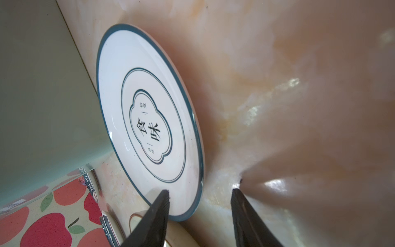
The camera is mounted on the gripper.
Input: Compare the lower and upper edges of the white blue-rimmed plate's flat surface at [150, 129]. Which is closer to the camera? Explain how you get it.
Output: Normal (right, down, forward): (-0.63, 0.30, -0.72)
Result: The upper edge.
